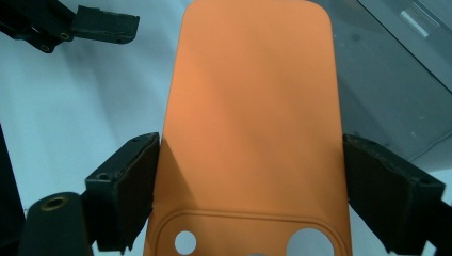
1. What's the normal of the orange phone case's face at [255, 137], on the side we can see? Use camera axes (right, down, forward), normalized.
(-0.02, -0.30, -0.95)
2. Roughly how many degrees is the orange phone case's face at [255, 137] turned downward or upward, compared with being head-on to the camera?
15° up
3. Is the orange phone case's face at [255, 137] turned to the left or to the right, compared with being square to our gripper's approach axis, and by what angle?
2° left
